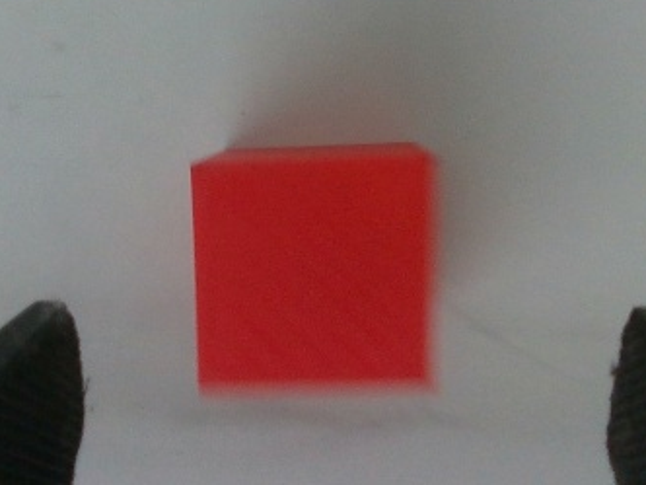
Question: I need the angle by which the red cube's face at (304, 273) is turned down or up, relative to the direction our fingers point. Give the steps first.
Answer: Normal (right, down, forward): (0.03, 0.18, -0.98)
Fingers: (-0.02, -0.46, 0.89)
Result: 17 degrees up

